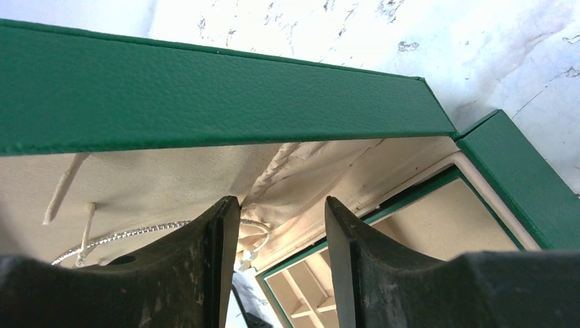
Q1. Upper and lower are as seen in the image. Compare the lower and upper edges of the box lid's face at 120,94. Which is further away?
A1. upper

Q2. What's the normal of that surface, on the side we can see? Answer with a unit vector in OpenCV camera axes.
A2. [0.46, -0.49, -0.74]

